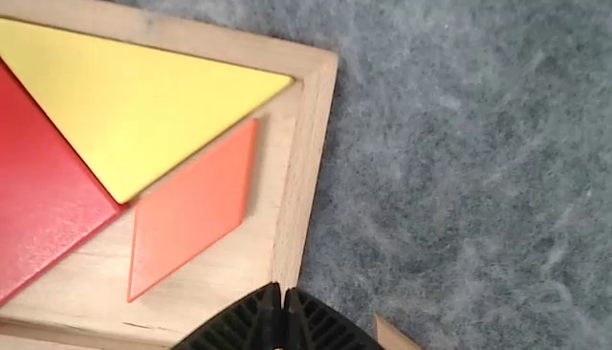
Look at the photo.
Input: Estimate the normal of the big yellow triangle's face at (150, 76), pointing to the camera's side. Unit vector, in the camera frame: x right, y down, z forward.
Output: [0.04, 0.01, -1.00]
